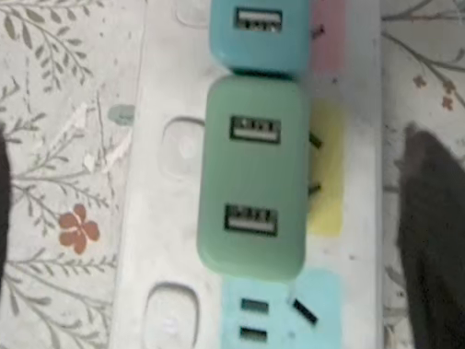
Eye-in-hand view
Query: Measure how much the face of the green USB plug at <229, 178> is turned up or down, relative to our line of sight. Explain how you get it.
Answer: Normal (right, down, forward): (-0.04, 0.11, -0.99)
Result: 6° down
